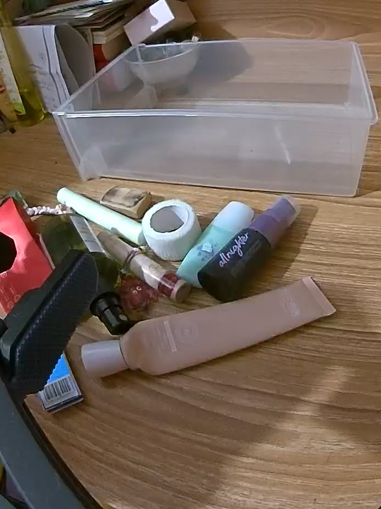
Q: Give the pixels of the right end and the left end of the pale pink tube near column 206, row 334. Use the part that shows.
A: column 327, row 292 and column 82, row 362
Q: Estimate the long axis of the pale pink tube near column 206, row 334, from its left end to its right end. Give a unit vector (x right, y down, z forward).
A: [0.96, -0.27, 0.04]
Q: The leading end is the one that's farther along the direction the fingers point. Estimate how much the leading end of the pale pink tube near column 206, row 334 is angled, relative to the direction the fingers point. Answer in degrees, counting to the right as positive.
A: 73
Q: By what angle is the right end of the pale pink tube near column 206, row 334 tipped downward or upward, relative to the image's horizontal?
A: 16 degrees upward.
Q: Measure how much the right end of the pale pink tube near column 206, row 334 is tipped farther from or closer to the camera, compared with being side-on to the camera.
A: 1 degree farther from the camera.
